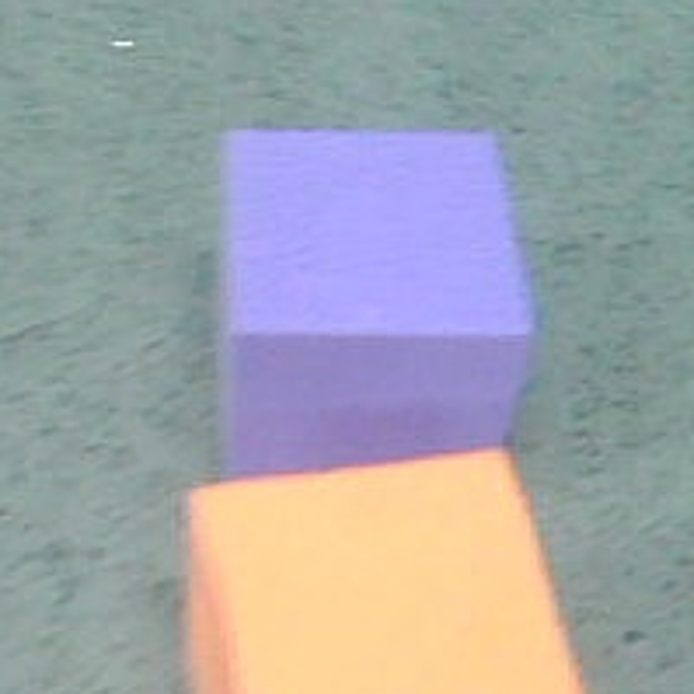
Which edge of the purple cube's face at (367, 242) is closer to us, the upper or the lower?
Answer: lower
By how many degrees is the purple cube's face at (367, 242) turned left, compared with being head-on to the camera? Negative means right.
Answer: -9
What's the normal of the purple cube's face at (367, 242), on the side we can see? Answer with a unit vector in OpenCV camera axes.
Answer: x=0.10, y=-0.65, z=-0.75
